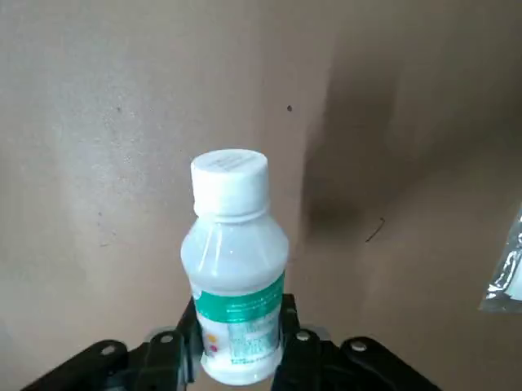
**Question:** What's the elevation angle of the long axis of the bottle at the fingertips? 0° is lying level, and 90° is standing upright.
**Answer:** 12 deg

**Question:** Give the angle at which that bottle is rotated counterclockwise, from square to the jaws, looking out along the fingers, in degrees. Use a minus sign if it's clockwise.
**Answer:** 1

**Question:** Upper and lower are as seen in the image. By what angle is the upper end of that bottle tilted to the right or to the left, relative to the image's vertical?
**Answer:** to the left by 3 deg

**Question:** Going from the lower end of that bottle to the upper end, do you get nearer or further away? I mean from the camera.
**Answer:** nearer

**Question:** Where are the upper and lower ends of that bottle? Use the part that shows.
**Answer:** (230, 149) and (242, 385)

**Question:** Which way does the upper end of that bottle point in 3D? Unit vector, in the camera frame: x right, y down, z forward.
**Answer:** (-0.03, -0.97, -0.24)

